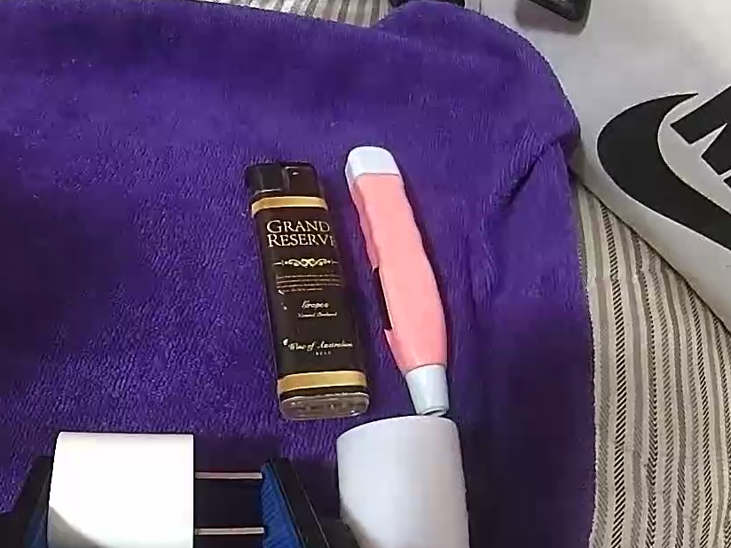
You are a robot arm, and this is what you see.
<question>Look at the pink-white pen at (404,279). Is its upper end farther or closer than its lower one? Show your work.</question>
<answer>Ends: upper (360,146); lower (437,415)
Axis, lower to upper (right, down, forward): (-0.21, -0.83, 0.51)
Result: farther</answer>
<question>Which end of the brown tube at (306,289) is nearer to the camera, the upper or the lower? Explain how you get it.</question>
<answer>Ends: upper (278,160); lower (327,420)
Axis, lower to upper (right, down, forward): (-0.21, -0.83, 0.51)
Result: lower</answer>
